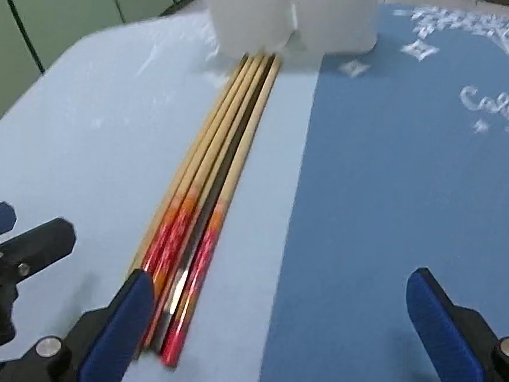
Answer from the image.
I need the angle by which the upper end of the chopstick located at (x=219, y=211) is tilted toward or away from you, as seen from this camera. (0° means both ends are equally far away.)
Away from me by 40 degrees.
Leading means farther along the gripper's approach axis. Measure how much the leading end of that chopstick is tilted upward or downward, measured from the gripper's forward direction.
Upward by 34 degrees.
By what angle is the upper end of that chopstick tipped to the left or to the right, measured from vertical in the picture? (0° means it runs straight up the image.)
To the right by 20 degrees.
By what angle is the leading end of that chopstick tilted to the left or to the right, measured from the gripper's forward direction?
To the right by 14 degrees.
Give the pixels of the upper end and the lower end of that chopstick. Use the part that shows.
(x=279, y=58) and (x=166, y=366)
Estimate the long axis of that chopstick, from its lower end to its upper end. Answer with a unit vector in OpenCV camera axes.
[0.24, -0.76, 0.60]
